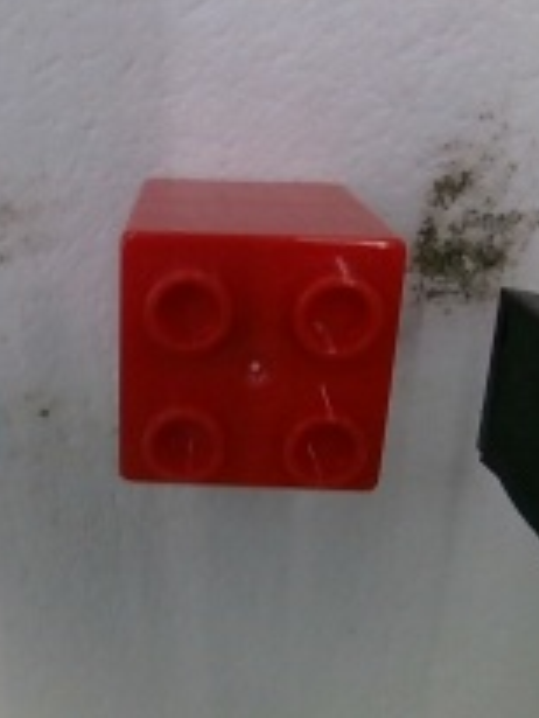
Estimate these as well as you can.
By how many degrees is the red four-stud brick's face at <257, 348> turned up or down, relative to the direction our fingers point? 4° up
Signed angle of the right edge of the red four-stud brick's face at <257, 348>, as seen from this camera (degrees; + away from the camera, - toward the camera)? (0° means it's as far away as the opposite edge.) 5
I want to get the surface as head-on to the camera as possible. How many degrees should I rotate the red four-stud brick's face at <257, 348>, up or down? turn it 18° up
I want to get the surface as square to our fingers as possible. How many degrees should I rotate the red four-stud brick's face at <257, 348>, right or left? turn it 3° right
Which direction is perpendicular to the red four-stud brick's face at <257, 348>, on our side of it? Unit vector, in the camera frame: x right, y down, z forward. [0.09, 0.31, -0.94]
